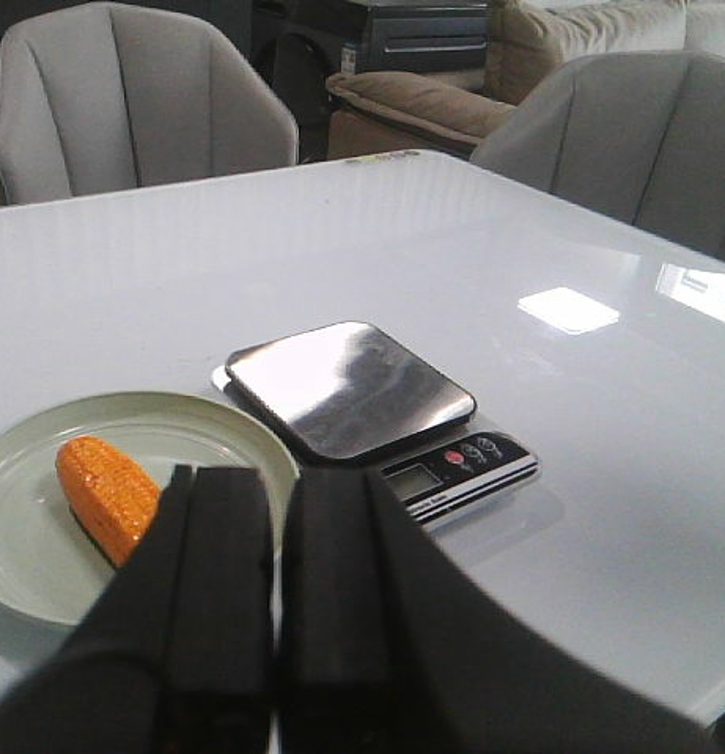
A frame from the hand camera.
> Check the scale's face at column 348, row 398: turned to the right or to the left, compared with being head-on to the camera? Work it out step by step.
Normal (right, down, forward): x=0.12, y=-0.83, z=-0.54
Result: to the right
